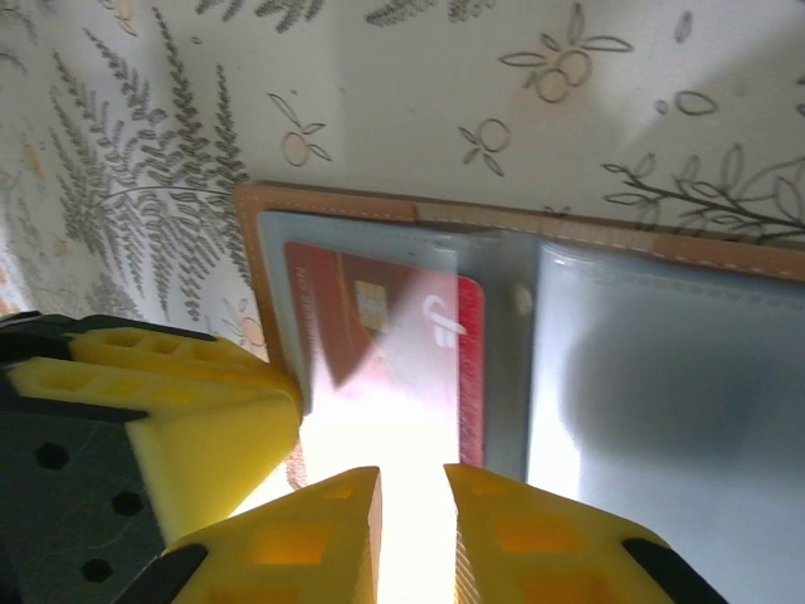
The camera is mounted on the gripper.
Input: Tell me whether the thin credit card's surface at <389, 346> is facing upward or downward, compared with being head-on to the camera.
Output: downward
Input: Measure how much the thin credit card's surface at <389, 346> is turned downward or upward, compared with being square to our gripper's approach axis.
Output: 2° downward
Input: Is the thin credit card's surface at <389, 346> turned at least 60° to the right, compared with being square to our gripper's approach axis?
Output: no
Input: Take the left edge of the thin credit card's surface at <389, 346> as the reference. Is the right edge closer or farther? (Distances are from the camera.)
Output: closer
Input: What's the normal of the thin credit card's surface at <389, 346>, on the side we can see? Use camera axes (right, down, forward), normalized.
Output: (-0.59, 0.37, -0.71)
